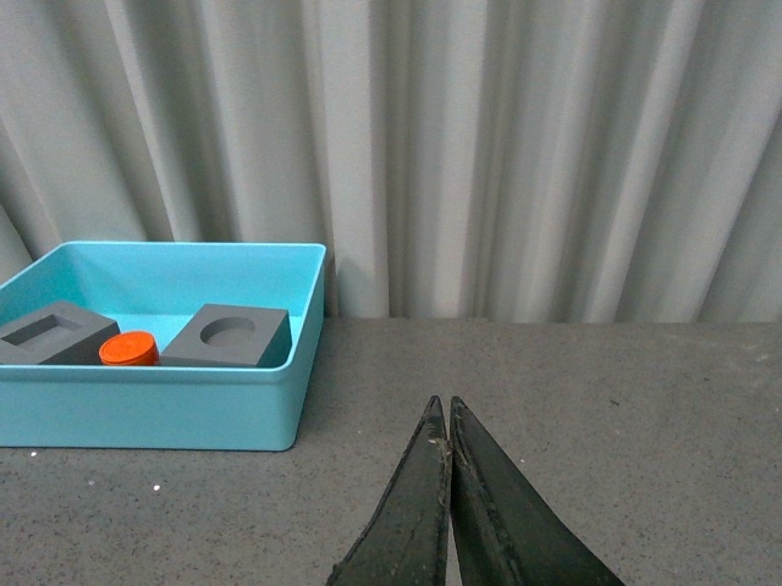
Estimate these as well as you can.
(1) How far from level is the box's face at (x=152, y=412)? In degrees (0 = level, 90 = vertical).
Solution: 83 degrees
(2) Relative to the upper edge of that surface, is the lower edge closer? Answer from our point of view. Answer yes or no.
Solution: No
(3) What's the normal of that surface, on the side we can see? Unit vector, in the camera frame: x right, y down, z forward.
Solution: x=-0.01, y=0.59, z=-0.81
